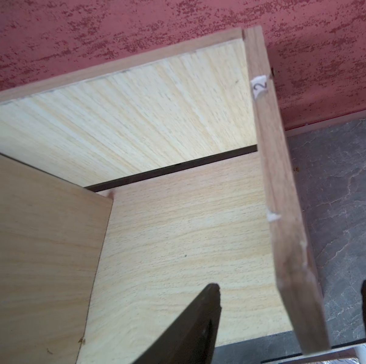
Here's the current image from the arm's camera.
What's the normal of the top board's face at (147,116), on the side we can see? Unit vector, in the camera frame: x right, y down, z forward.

[-0.03, 0.86, -0.51]

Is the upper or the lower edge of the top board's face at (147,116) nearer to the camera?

The upper edge

